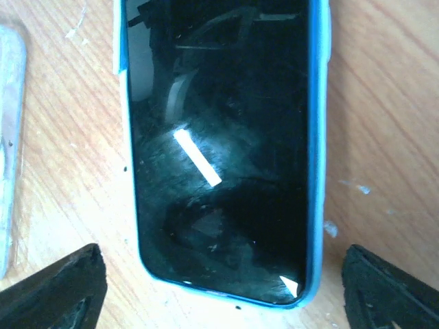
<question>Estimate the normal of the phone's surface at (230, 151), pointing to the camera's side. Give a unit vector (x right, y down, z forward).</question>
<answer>(-0.34, 0.11, -0.93)</answer>
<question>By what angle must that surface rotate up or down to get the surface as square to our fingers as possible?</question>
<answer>turn it 21 degrees down</answer>
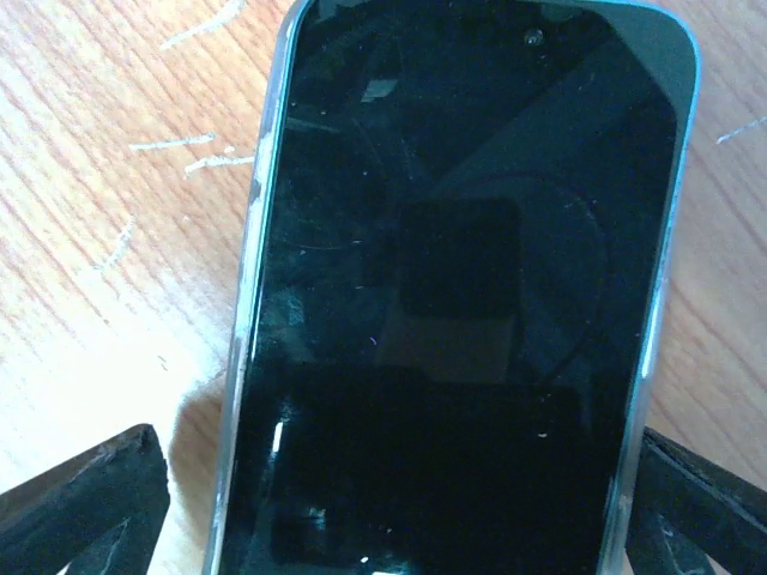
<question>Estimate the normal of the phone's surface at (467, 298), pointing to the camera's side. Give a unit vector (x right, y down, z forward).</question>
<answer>(-0.02, 0.01, -1.00)</answer>
